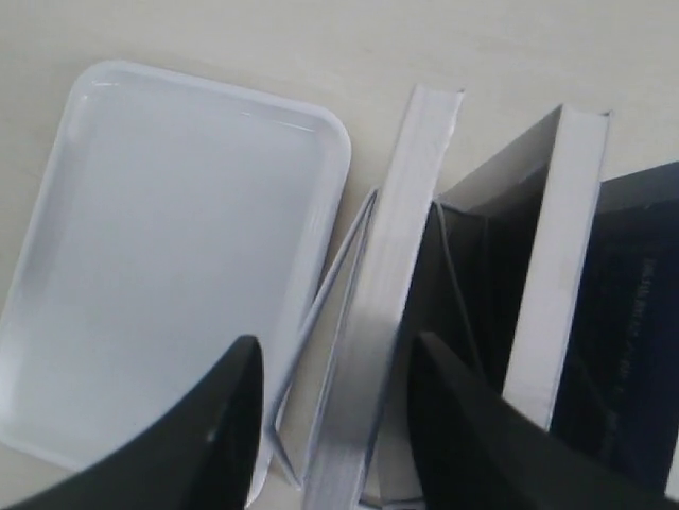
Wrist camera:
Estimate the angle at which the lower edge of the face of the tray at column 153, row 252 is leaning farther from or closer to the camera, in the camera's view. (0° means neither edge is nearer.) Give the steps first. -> Normal (right, down, forward): x=-0.11, y=-0.06, z=-0.99
Result: 4° closer
